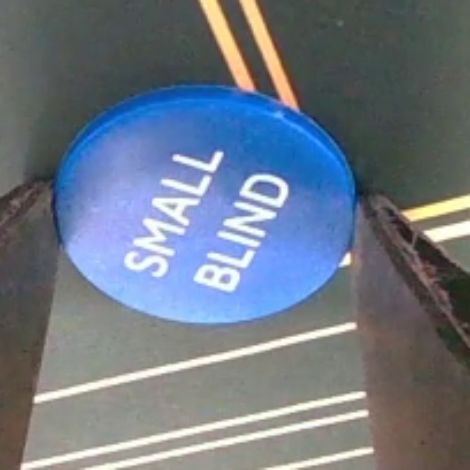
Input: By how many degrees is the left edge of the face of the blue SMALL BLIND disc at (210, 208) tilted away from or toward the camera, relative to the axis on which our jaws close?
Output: Toward the camera by 1 degree
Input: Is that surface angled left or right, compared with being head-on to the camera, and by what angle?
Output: Left by 2 degrees
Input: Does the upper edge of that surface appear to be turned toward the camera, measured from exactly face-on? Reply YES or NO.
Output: YES
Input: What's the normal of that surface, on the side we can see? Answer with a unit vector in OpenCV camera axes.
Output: x=0.00, y=0.67, z=-0.74
